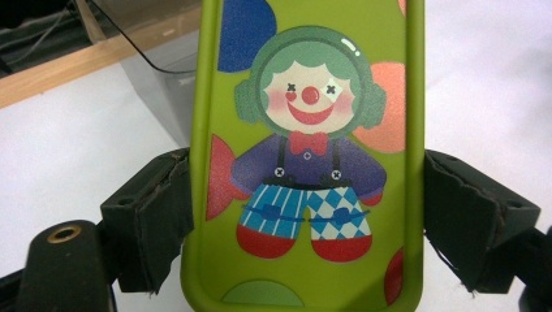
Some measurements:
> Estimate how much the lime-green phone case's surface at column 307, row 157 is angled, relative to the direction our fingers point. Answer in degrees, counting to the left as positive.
4
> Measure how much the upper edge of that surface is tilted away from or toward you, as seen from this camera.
3° away from me
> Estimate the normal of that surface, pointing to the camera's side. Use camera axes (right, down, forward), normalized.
(-0.06, -0.06, -1.00)
